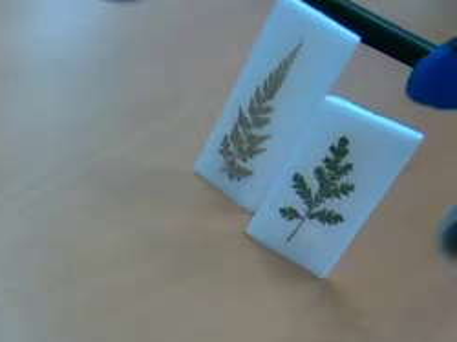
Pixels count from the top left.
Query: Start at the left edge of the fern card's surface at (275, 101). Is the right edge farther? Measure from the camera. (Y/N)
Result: N
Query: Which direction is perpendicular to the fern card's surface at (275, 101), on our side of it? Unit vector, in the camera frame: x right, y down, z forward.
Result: [-0.59, 0.08, -0.80]
